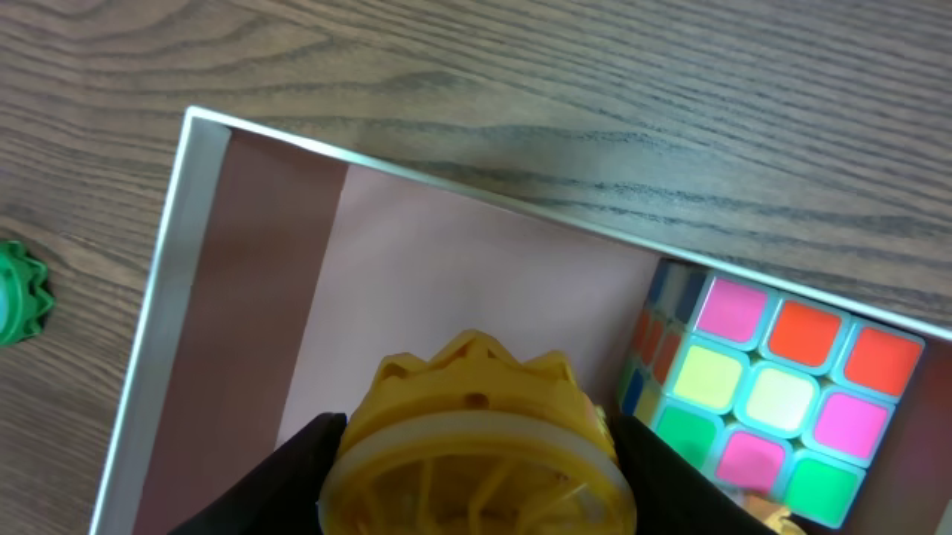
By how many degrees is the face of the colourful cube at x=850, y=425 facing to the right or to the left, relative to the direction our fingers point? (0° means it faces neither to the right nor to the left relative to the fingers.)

Left by 9 degrees.

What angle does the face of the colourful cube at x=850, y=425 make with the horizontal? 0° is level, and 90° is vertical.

0 degrees.

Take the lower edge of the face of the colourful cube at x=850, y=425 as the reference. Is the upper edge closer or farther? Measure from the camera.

Closer.

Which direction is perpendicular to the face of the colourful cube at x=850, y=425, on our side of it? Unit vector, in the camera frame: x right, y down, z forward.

(-0.14, 0.07, -0.99)

